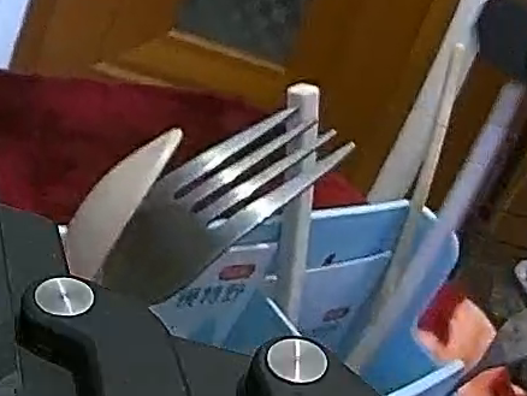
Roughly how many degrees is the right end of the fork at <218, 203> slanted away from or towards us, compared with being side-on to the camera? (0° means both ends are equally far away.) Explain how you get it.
Ends: right <324, 110>; left <108, 289>
Axis, left to right (right, down, forward): [0.59, -0.52, 0.62]
Result: away by 37°

